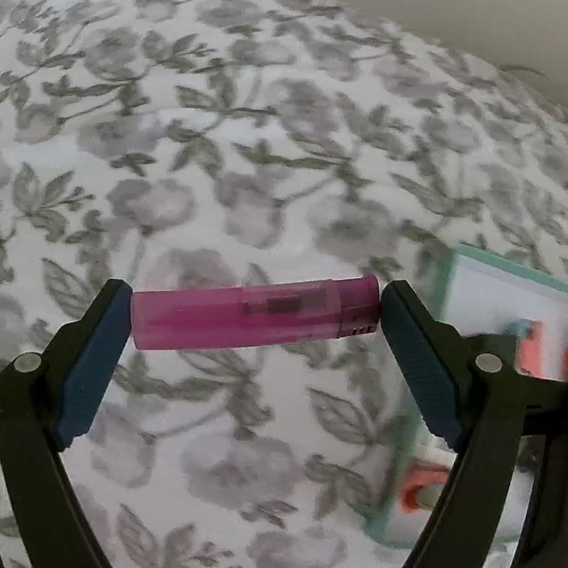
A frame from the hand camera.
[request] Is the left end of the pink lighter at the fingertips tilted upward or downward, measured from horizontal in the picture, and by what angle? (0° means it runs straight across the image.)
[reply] Down by 5°
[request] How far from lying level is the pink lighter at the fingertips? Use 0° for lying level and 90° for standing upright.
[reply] 7°
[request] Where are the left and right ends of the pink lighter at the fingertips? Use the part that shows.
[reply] x=131, y=323 and x=380, y=301
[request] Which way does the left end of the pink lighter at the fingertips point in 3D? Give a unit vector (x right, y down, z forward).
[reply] [-0.99, 0.10, -0.07]
